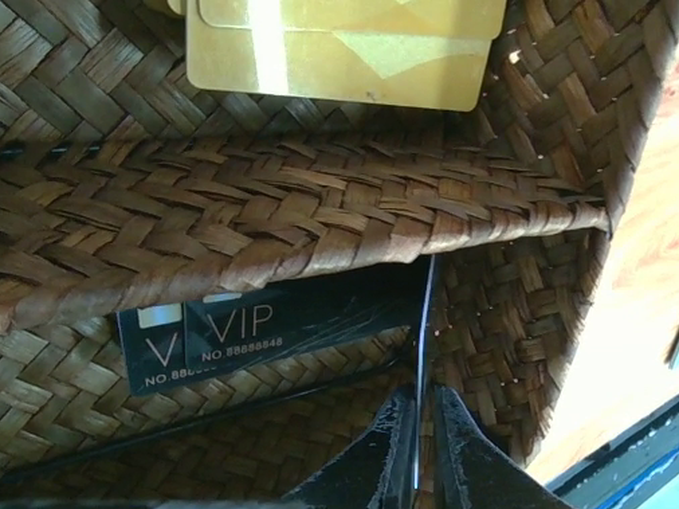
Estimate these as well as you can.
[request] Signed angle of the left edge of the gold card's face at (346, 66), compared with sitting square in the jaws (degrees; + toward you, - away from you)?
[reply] 37
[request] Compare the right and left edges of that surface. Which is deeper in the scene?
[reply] The right edge
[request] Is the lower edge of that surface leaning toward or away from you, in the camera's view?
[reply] Away from me
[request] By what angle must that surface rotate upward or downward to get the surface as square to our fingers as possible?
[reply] Turn it downward by 11°
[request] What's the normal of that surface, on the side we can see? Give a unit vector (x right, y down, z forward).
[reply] x=0.49, y=0.44, z=-0.75
